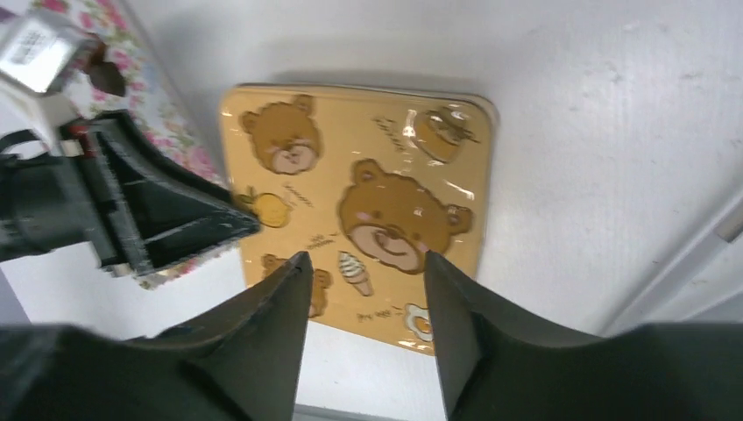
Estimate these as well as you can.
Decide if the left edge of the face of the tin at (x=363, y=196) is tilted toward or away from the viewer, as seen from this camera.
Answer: away
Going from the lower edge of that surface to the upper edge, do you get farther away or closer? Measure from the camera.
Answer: closer
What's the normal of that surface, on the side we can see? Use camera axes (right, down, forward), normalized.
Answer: x=-0.33, y=0.39, z=-0.86
